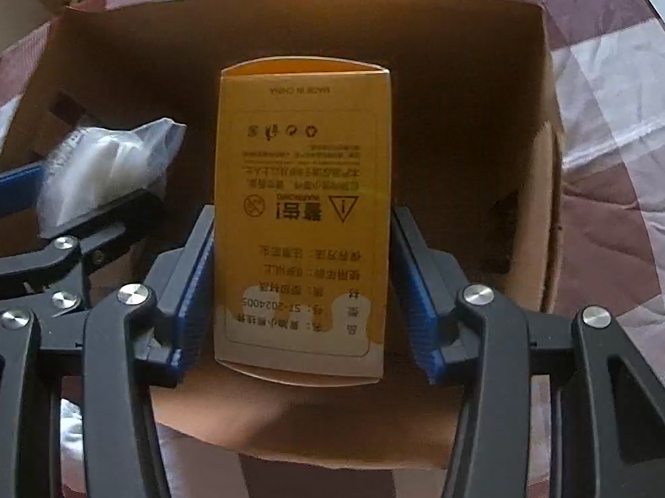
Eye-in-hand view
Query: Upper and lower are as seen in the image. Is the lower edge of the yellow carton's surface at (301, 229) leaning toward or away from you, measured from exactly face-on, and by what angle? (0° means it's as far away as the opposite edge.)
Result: 7 degrees away
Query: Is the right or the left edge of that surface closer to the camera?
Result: Right
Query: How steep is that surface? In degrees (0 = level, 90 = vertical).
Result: 15 degrees
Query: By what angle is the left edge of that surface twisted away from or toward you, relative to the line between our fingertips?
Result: 12 degrees away
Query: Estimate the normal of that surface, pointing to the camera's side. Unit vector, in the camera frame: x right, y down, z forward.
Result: [-0.14, 0.17, -0.98]
